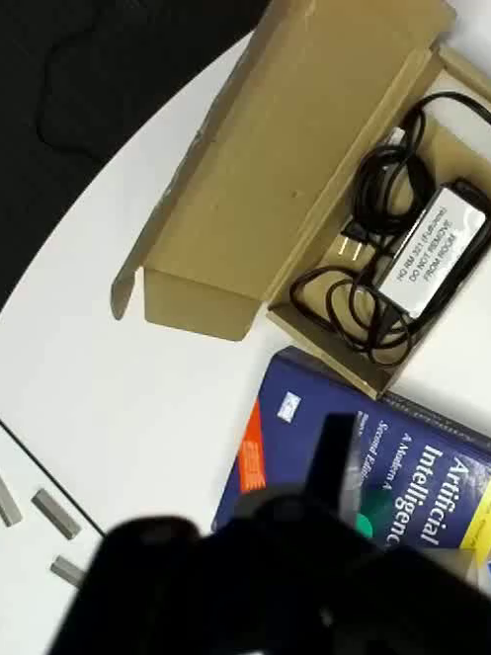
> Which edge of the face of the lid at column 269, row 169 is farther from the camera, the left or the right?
The right edge
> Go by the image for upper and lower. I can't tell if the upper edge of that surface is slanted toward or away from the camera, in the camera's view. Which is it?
Toward the camera
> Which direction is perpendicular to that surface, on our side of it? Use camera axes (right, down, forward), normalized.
x=0.51, y=0.62, z=-0.60
